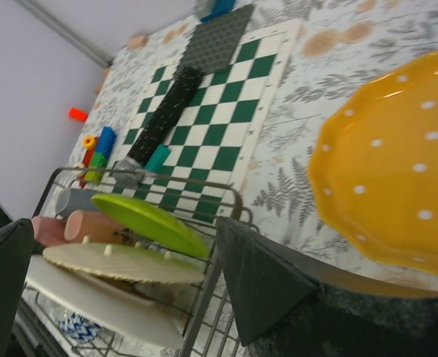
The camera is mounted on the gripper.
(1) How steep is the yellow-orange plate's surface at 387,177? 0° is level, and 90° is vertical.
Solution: 1°
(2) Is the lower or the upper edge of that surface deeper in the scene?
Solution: Upper
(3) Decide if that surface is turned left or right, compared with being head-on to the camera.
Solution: Left
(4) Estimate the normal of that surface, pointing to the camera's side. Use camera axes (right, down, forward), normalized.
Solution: (-0.56, -0.41, -0.72)
